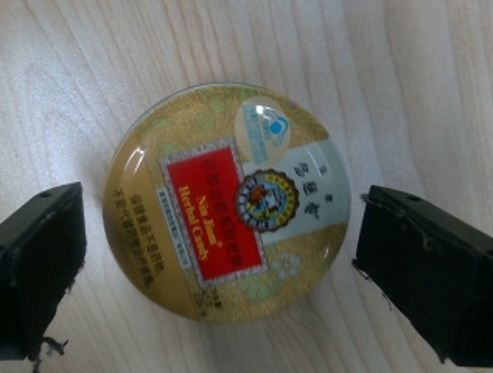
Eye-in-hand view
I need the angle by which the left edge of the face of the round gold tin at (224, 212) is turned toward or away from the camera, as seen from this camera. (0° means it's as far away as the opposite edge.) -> 7 degrees toward the camera
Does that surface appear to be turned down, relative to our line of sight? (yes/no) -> yes
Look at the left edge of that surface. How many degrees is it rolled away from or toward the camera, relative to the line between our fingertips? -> 0 degrees
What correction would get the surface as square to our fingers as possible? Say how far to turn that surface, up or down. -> turn it 5 degrees down
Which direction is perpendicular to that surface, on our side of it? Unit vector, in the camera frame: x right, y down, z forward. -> x=0.18, y=0.23, z=-0.96
